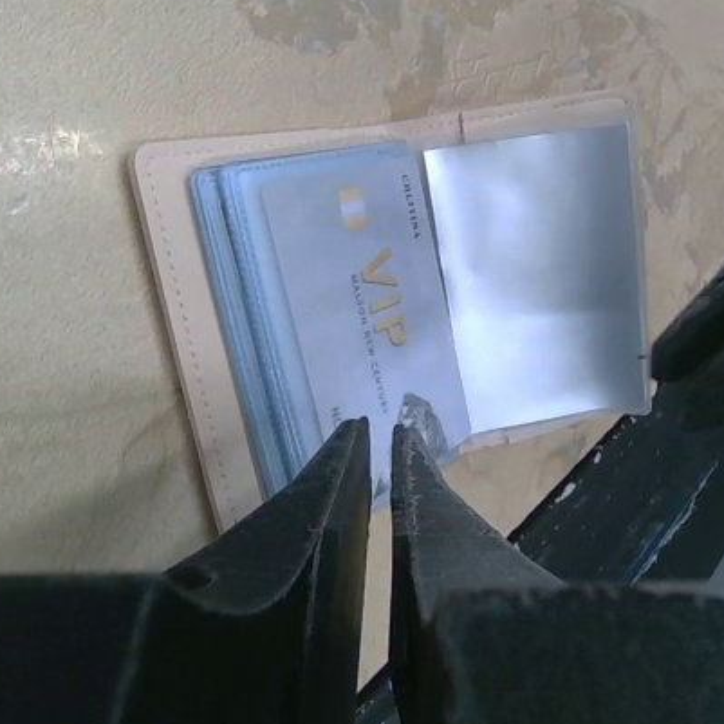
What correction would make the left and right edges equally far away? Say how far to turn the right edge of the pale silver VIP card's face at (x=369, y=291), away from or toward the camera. turn it 42° toward the camera
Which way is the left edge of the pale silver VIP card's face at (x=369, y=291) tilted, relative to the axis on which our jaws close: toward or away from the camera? toward
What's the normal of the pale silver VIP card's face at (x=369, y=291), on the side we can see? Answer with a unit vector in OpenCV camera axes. [0.66, 0.02, -0.75]
